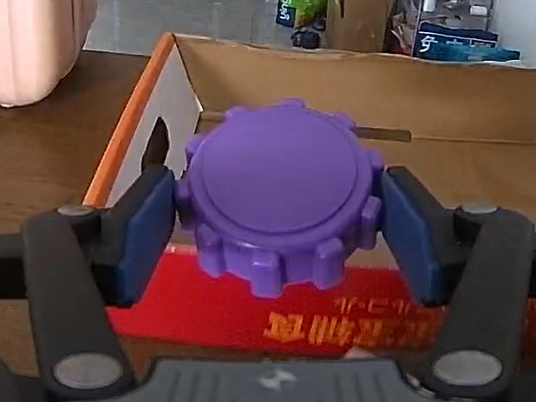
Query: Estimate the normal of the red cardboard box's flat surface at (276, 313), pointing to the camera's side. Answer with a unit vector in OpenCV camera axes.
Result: [-0.05, 0.67, -0.74]
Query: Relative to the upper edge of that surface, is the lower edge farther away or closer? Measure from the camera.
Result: Farther away
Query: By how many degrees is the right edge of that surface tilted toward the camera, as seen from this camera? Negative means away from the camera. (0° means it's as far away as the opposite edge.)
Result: 4
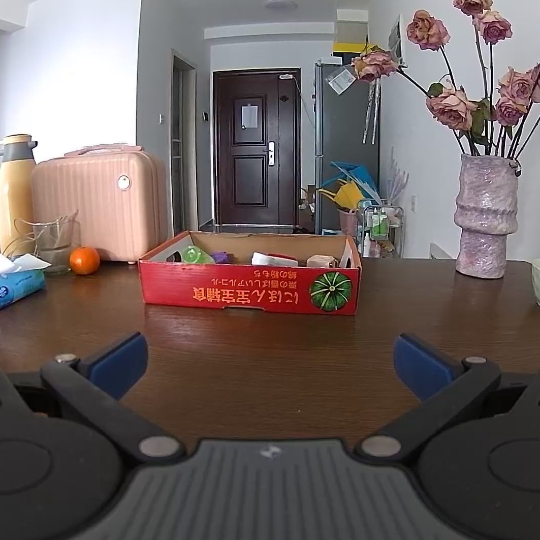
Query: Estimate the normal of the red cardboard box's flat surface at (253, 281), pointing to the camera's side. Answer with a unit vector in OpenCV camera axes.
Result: [-0.13, 0.35, -0.93]
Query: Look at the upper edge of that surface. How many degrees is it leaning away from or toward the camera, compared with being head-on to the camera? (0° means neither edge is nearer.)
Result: 23 degrees toward
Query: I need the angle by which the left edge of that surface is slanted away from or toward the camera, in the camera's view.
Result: 10 degrees away
